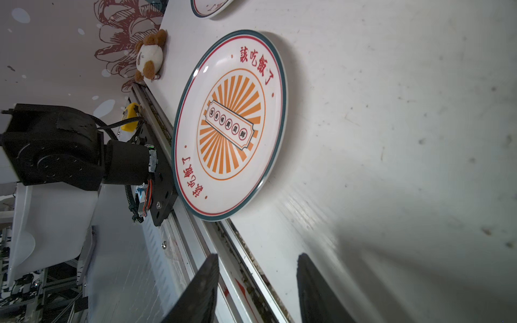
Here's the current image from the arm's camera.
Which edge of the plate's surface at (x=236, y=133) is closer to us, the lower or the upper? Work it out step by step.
Normal (right, down, forward): (-0.64, -0.13, -0.76)
Result: lower

